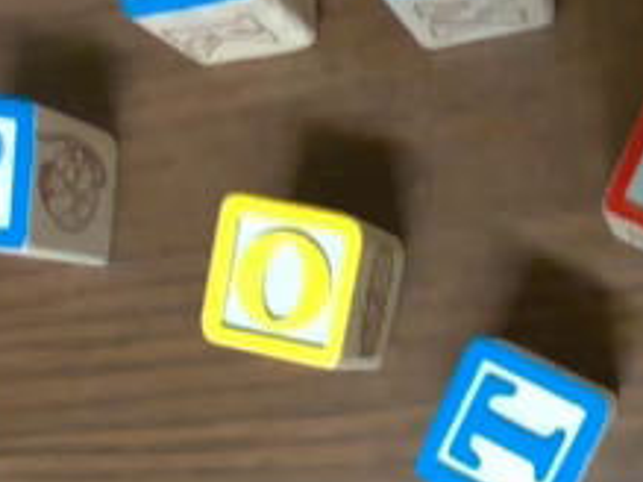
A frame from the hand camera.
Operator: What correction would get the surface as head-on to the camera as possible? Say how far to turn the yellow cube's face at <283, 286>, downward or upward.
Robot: turn it 4 degrees down
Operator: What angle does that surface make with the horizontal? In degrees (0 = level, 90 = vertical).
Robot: 1 degree
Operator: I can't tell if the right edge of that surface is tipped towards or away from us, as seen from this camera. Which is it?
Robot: towards
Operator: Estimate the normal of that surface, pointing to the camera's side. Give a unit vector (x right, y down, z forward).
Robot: (-0.35, -0.11, -0.93)
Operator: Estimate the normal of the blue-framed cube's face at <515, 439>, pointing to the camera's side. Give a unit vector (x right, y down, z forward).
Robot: (-0.35, -0.13, -0.93)
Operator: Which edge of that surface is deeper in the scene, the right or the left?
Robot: left
